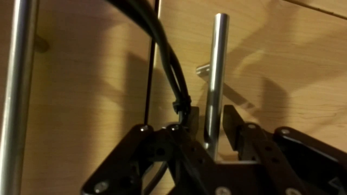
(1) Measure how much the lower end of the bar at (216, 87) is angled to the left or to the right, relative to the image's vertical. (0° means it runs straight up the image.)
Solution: Left by 4 degrees
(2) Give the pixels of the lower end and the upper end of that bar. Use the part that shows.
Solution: (210, 158) and (222, 13)
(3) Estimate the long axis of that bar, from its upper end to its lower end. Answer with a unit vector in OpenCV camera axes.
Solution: x=-0.08, y=1.00, z=-0.02
